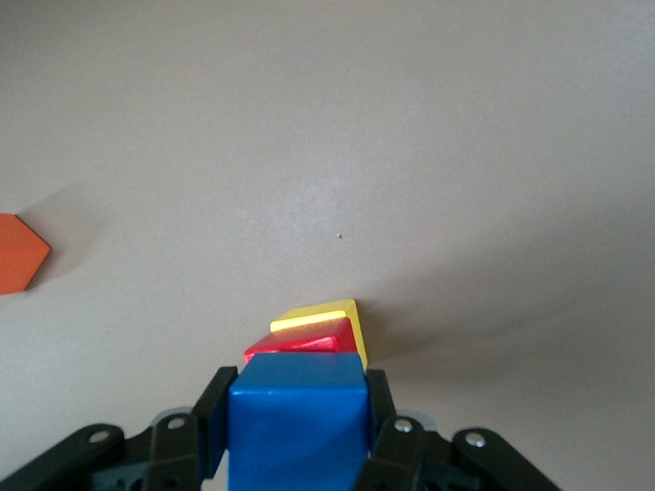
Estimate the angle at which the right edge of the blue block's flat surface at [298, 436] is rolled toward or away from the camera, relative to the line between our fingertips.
0 degrees

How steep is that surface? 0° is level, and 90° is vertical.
11 degrees

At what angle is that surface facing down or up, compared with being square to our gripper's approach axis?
8 degrees up

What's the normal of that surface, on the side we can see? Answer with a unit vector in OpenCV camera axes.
[-0.01, -0.03, -1.00]

